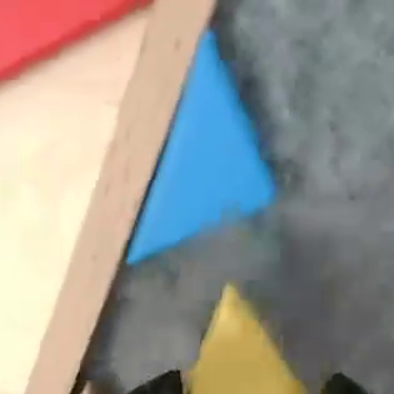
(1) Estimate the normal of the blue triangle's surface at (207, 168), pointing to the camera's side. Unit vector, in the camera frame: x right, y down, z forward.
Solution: [-0.05, 0.20, -0.98]
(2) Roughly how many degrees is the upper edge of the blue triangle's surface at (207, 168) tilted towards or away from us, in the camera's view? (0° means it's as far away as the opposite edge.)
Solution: 8 degrees towards
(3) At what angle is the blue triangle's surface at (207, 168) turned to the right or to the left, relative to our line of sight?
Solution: 2 degrees left
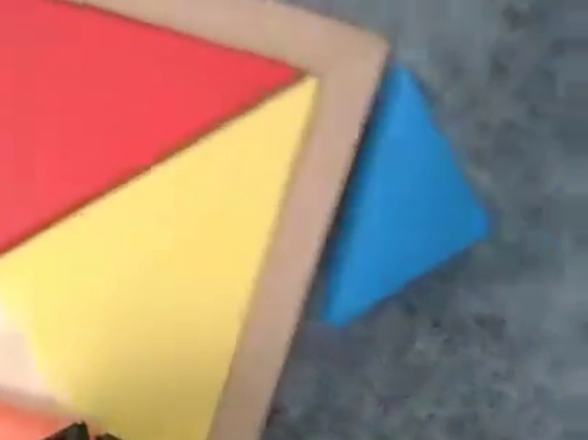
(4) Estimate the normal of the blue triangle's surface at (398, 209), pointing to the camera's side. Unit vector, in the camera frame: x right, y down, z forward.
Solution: [0.25, 0.00, -0.97]
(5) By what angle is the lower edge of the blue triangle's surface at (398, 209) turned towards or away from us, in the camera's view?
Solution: 1 degree towards
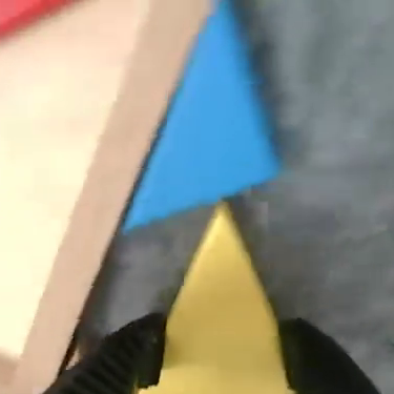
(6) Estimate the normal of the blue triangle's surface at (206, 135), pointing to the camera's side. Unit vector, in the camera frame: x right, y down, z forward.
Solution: [-0.12, 0.33, -0.93]
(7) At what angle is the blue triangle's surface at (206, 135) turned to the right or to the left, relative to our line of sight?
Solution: 6 degrees left
